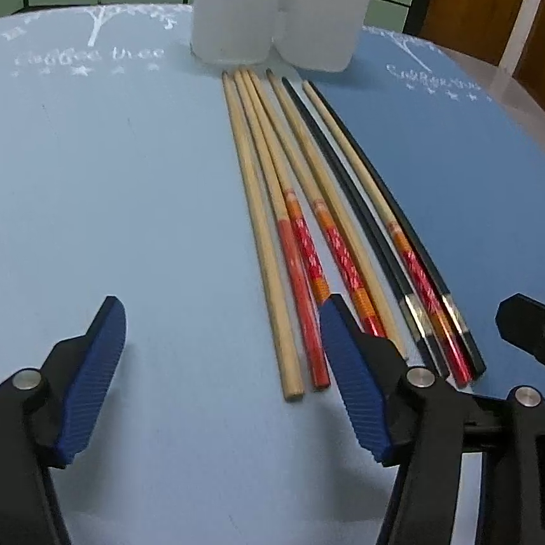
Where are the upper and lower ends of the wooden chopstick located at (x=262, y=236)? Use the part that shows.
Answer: (x=226, y=72) and (x=294, y=399)
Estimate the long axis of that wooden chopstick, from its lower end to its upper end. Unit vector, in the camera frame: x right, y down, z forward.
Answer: (-0.17, -0.82, 0.55)
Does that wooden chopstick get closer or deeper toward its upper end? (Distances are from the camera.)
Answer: Deeper
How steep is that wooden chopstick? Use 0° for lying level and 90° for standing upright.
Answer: 0°
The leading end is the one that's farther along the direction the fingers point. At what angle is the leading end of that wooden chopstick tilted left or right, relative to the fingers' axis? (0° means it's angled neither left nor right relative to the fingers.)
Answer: 6° left
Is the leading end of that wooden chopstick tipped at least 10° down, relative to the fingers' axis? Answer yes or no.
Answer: No
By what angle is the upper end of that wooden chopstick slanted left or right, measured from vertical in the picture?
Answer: 12° left
